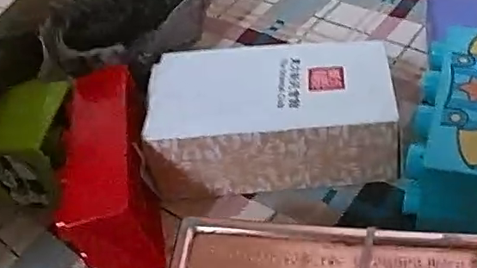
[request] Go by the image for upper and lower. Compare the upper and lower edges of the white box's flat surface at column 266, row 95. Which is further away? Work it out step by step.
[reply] Normal (right, down, forward): x=-0.19, y=-0.67, z=-0.72
Result: The upper edge.
